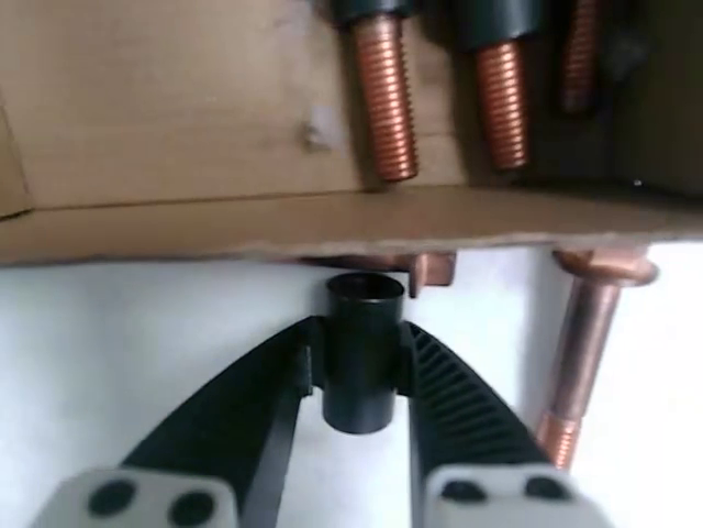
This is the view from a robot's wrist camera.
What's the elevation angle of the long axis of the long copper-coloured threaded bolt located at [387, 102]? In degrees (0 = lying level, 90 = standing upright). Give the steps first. Ends: lower [399, 180]; upper [373, 15]
Axis, upper to lower (right, down, forward): [0.18, 0.96, 0.21]
Up: [-0.12, 0.29, -0.95]
Result: 3°
